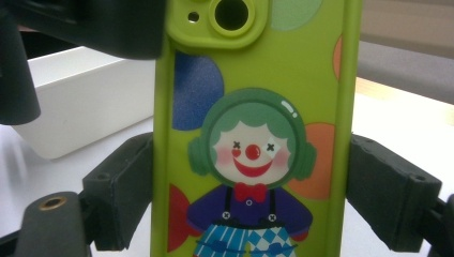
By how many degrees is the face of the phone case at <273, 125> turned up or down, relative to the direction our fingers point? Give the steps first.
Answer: Normal (right, down, forward): (-0.02, 0.10, -0.99)
Fingers: (-0.01, -0.31, 0.95)
Result: 12 deg up
